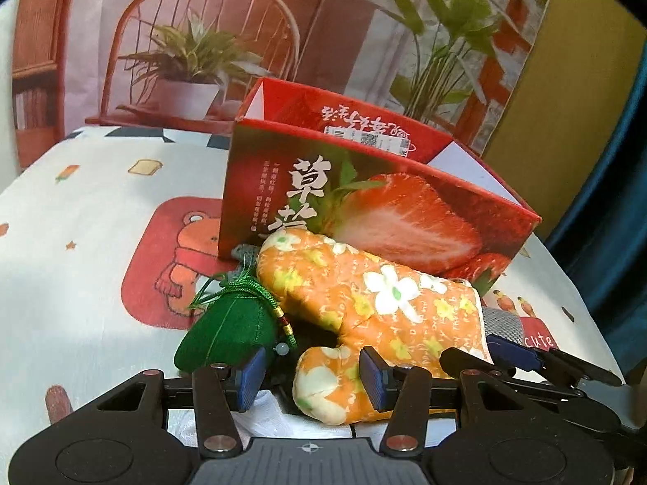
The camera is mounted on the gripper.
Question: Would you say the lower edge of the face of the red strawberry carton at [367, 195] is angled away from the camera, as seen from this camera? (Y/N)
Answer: Y

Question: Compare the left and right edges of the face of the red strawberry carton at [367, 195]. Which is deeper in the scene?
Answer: Right.

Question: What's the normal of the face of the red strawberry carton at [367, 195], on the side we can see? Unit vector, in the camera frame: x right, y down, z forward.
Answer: (0.09, 0.61, -0.79)

